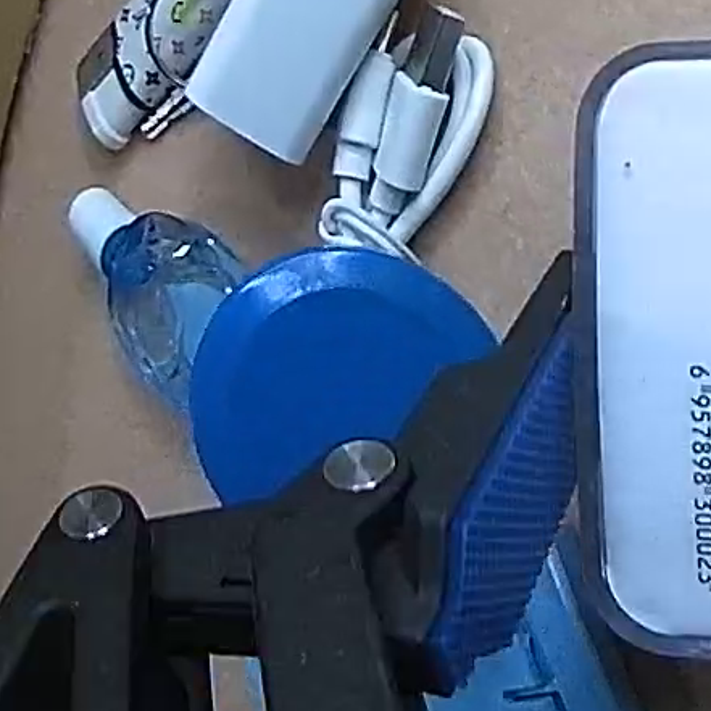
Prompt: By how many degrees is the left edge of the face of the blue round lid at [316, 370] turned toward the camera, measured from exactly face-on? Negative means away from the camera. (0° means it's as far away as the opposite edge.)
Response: 0

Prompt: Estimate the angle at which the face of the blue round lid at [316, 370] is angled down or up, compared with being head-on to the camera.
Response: Down by 9°

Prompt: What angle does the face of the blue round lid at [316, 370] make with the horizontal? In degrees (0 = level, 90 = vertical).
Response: 40°

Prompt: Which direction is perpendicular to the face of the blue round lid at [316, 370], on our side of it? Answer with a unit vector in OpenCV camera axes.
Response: [0.04, 0.14, -0.99]

